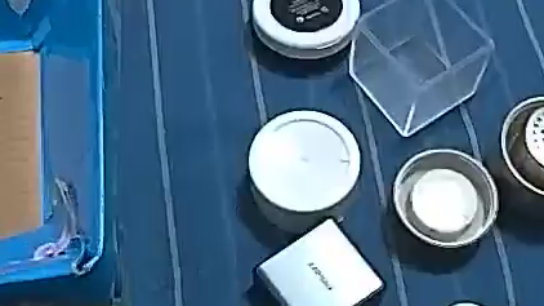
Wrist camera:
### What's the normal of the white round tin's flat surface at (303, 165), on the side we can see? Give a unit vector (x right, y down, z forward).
[-0.04, -0.43, -0.90]

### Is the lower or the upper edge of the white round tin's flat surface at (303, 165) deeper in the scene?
Upper.

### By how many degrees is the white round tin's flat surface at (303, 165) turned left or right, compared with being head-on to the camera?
0 degrees.

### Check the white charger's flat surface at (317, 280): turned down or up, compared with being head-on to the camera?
Up.

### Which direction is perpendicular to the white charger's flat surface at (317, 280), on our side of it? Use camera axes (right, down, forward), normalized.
[-0.02, -0.43, -0.90]

